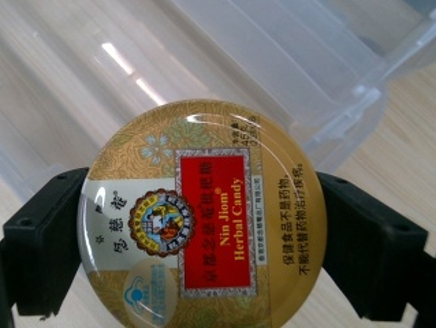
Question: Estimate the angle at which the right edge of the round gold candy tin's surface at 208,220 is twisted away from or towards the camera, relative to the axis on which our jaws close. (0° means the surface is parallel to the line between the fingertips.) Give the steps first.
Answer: Normal (right, down, forward): x=0.20, y=-0.11, z=-0.97
Line between the fingertips: x=0.98, y=0.01, z=0.18
Result: Away by 1°.

